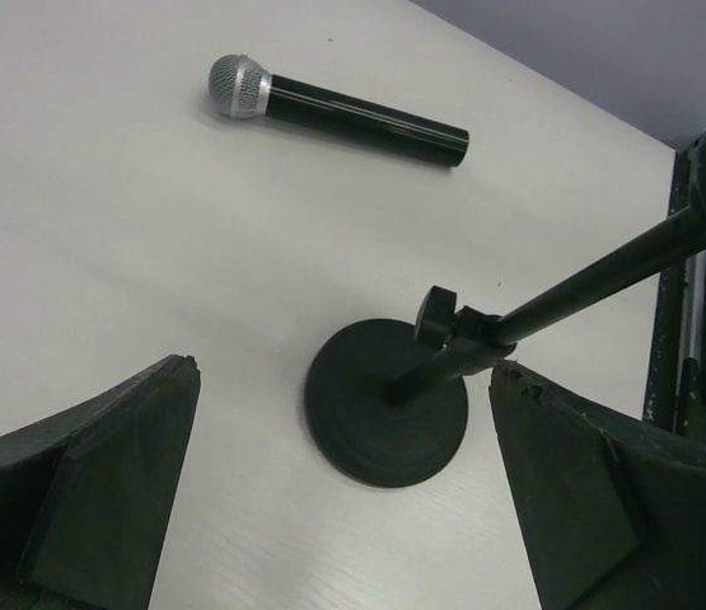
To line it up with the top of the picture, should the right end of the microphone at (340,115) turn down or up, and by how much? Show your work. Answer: Ends: right (465,153); left (209,76)
Result: Turn it 17 deg up
